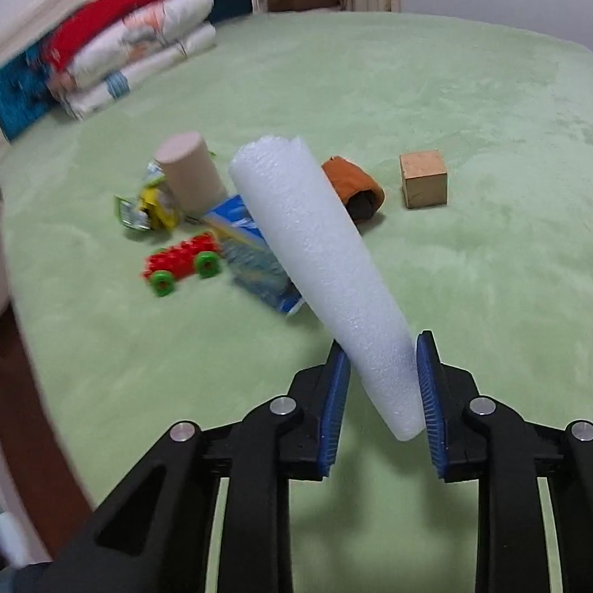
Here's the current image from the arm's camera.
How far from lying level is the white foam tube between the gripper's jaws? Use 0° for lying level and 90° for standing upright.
42 degrees
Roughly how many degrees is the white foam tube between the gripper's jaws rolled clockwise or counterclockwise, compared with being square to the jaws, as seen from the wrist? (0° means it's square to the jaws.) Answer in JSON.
{"direction": "counterclockwise", "degrees": 29}
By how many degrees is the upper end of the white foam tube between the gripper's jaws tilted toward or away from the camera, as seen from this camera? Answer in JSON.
{"direction": "toward", "degrees": 7}
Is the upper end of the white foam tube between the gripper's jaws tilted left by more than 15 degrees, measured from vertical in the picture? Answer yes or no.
yes
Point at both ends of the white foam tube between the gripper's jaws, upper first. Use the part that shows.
(262,136) and (426,429)
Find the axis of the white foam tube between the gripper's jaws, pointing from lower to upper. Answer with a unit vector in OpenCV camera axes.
(-0.49, -0.87, -0.06)
